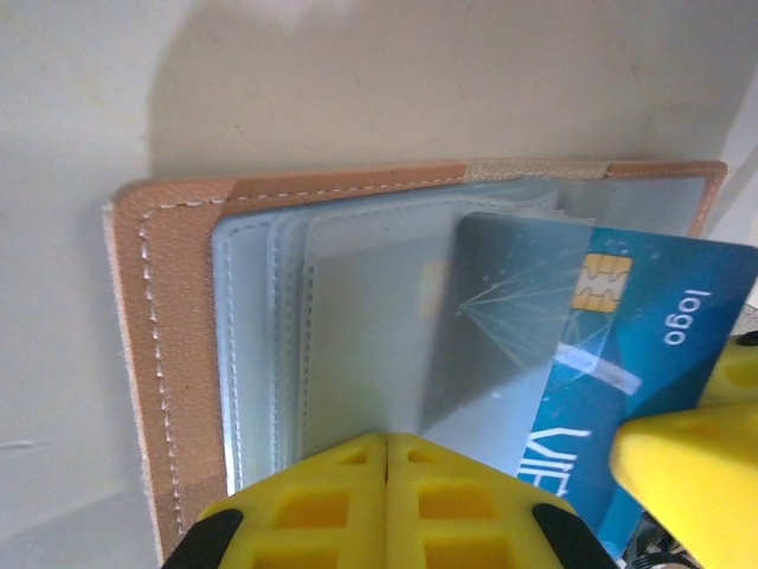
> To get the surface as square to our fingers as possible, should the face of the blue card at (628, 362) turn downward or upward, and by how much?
Turn it 8 degrees down
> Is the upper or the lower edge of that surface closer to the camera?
Upper
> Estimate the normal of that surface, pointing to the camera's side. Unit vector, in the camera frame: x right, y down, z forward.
x=-0.12, y=0.31, z=-0.94
